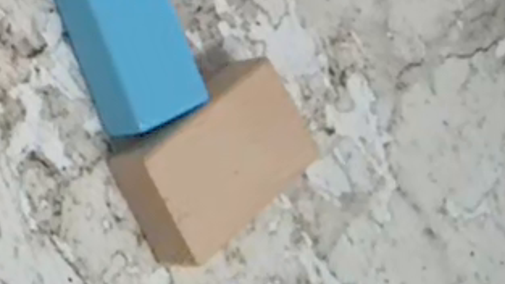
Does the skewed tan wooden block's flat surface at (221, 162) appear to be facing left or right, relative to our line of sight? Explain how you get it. Normal (right, down, forward): (0.74, -0.12, -0.67)
Result: Right.
